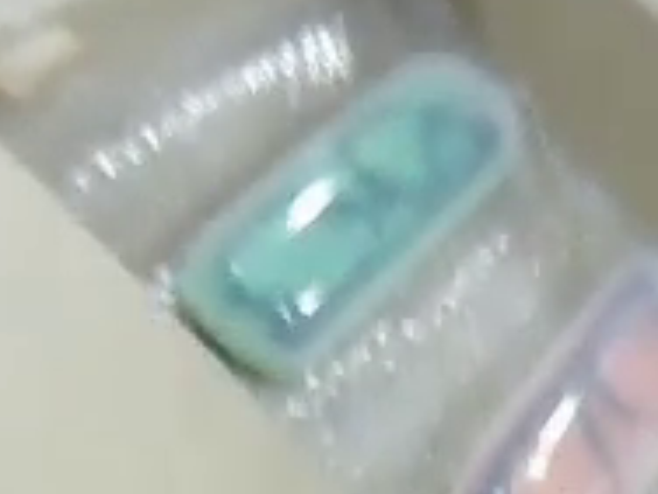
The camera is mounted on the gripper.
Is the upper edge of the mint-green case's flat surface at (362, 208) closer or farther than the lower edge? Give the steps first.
Normal (right, down, forward): [0.26, -0.49, -0.83]
Result: farther
